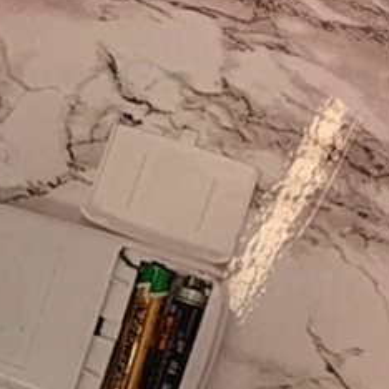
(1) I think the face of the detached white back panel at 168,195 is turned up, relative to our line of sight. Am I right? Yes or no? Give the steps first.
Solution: Normal (right, down, forward): x=0.00, y=-0.25, z=-0.97
Result: yes
